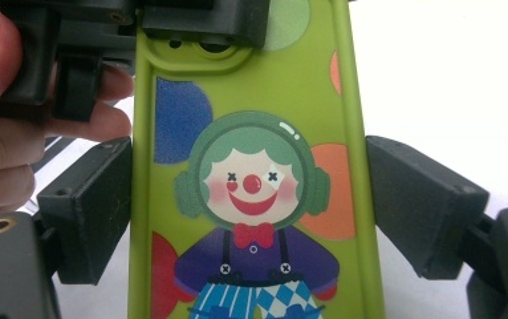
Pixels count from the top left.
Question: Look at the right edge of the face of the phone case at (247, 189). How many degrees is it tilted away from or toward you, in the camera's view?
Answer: Away by 2 deg.

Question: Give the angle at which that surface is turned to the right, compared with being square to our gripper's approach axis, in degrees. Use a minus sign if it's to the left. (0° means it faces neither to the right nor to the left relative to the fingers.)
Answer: -3

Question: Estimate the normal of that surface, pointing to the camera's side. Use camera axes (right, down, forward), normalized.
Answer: (0.05, -0.22, -0.97)

